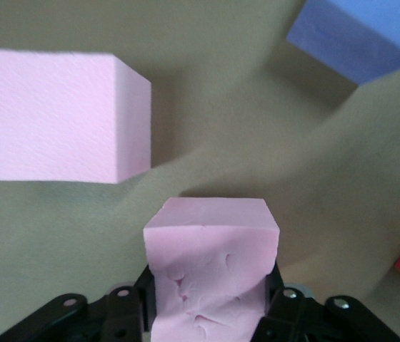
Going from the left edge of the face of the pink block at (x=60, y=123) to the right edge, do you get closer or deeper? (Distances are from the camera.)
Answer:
closer
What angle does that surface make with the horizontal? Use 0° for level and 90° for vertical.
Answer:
0 deg
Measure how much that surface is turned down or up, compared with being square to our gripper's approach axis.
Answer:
down by 2 deg
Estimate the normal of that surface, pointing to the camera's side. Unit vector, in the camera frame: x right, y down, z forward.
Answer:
[-0.10, 0.11, -0.99]
